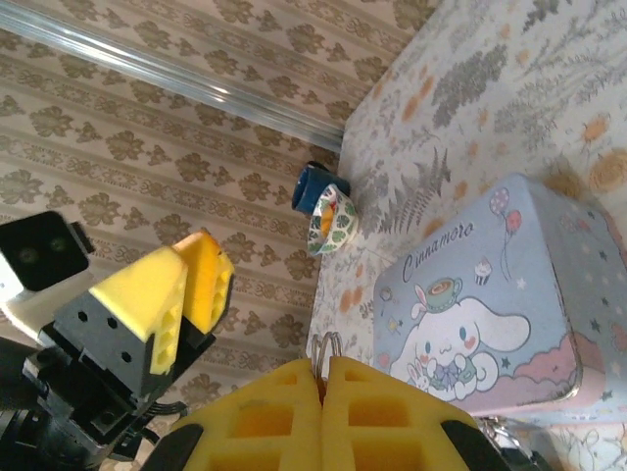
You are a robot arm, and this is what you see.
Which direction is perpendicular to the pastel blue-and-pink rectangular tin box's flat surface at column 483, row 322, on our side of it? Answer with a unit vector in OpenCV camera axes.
(-0.92, -0.26, -0.28)
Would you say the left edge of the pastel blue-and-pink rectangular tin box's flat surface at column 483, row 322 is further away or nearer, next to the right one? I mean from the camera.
Further away.
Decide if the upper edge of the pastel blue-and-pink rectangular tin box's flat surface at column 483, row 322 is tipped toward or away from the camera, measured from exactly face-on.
Away.
